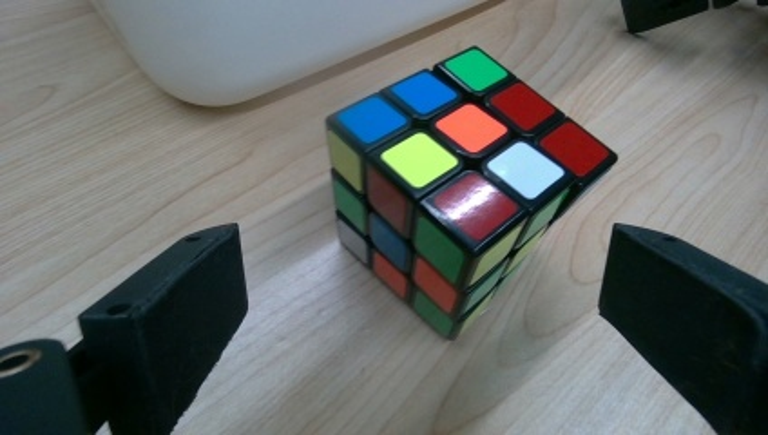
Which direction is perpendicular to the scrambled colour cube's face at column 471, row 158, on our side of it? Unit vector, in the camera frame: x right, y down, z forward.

x=0.05, y=-0.54, z=-0.84

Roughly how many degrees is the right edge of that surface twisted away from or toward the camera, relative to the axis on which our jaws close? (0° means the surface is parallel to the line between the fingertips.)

away by 3°

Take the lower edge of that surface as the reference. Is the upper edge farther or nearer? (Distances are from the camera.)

farther

